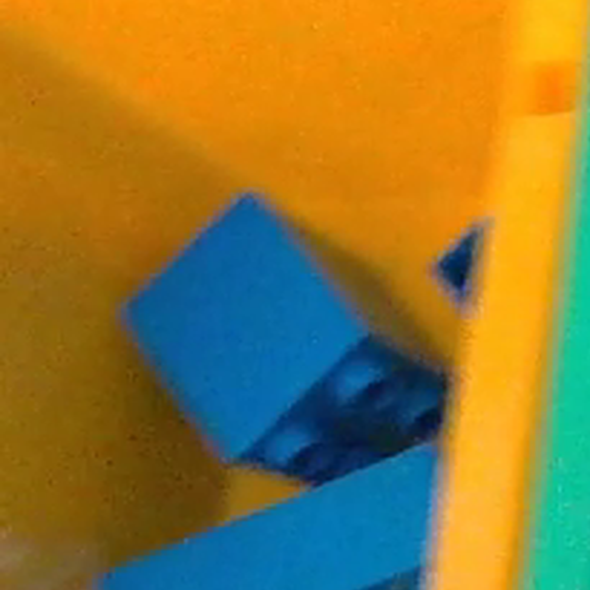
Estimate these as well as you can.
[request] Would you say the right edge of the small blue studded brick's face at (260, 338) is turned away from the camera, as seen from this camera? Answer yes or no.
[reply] no
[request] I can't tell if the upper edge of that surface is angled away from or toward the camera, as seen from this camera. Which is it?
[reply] away
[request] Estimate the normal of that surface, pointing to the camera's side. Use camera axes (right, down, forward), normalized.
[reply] (-0.60, -0.32, -0.73)
